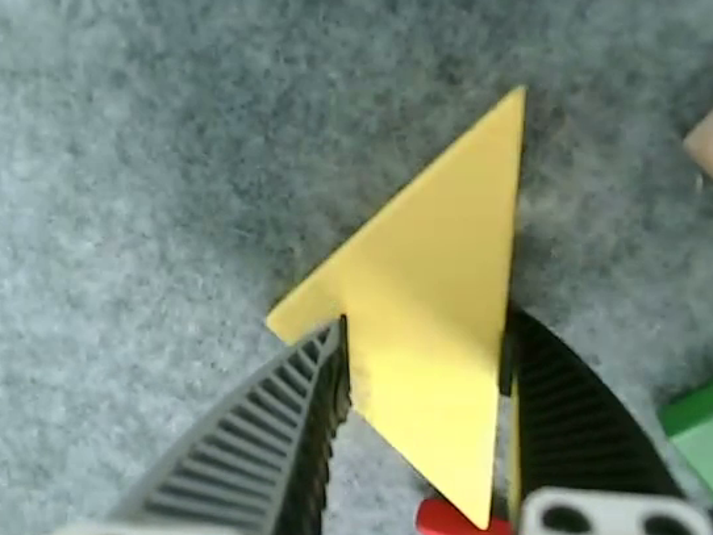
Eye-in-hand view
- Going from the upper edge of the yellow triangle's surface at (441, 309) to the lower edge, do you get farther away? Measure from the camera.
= Yes.
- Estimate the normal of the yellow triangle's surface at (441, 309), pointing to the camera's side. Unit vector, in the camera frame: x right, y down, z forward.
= (-0.25, 0.38, -0.89)
